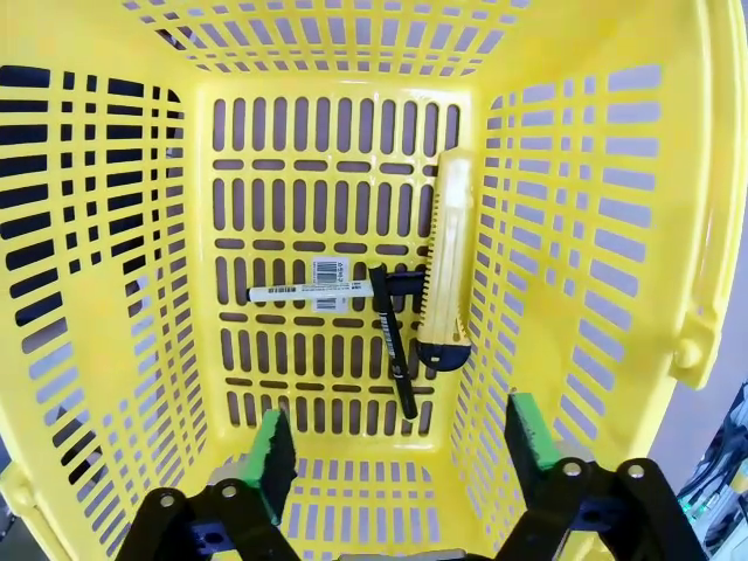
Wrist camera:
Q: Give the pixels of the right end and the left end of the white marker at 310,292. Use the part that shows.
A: 372,288 and 248,295
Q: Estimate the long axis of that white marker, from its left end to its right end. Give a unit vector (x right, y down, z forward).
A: (1.00, -0.05, 0.05)
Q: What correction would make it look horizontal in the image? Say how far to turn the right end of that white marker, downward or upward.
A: turn it downward by 3°
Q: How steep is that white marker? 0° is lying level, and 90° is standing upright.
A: 1°
